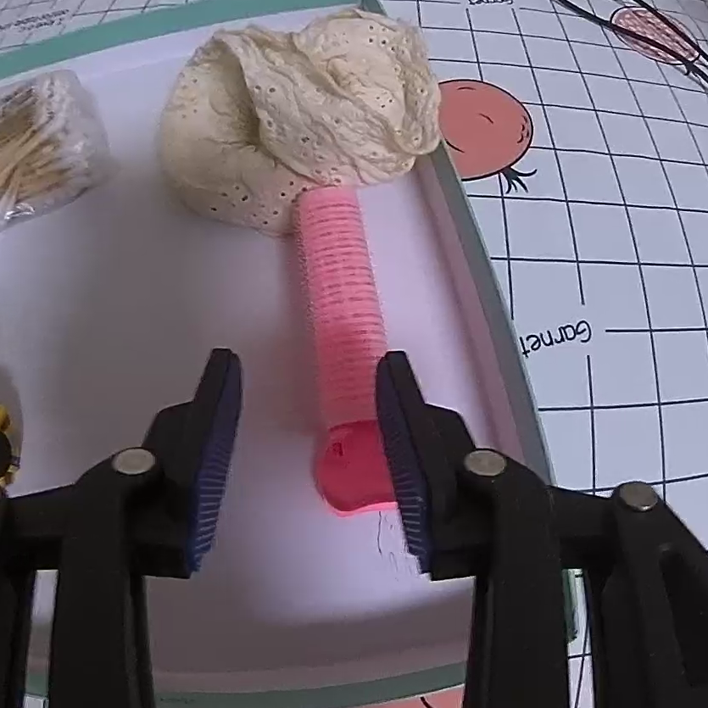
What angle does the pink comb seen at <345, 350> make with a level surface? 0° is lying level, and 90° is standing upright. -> 1°
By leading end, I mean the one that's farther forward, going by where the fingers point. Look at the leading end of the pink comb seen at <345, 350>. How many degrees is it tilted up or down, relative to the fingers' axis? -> up by 40°
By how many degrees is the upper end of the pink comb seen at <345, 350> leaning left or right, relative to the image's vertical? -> left by 5°
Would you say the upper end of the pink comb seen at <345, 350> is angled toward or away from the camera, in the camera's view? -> away from the camera
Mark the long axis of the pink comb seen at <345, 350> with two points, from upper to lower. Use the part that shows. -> <329, 187> and <359, 513>
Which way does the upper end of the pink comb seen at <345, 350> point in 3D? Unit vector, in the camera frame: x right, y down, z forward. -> [-0.10, -0.93, 0.35]
